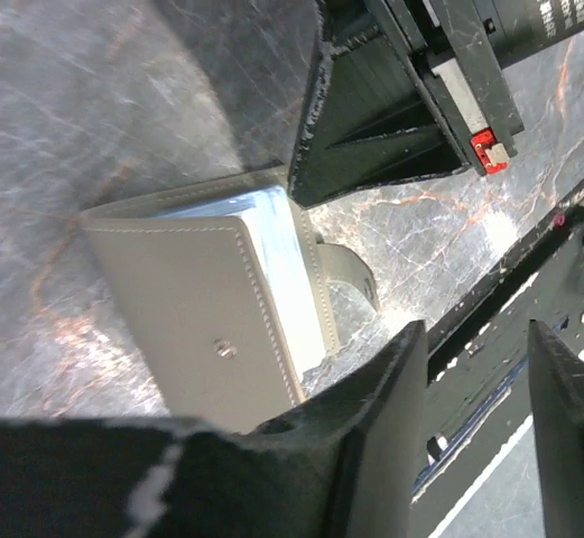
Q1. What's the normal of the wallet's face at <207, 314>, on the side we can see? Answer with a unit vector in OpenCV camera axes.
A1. (-0.55, 0.44, -0.71)

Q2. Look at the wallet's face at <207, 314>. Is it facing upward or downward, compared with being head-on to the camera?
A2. Downward.

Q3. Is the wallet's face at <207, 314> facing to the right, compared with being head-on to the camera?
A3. No.

